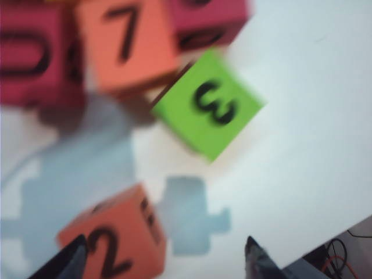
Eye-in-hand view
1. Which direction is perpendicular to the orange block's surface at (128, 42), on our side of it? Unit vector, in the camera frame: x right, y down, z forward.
(0.05, 0.08, -1.00)
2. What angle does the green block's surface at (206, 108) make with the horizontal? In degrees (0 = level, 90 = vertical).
1°.
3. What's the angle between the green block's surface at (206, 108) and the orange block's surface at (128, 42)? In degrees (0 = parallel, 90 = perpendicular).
1°.
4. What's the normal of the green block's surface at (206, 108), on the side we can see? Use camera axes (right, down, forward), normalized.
(0.05, 0.07, -1.00)
